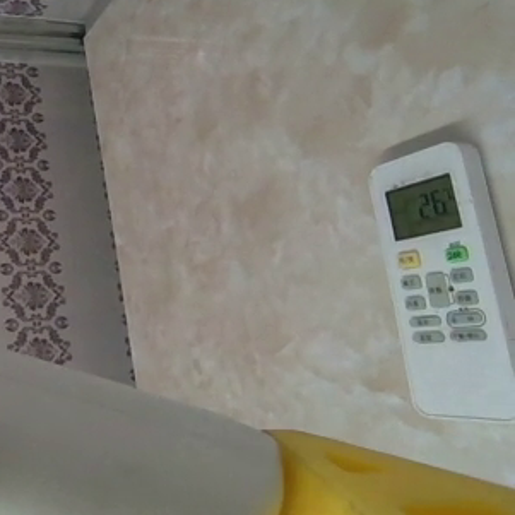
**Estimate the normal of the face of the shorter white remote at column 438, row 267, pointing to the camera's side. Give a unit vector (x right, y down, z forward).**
x=-0.77, y=0.03, z=-0.64

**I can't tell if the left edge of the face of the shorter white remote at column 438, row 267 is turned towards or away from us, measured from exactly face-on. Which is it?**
away from us

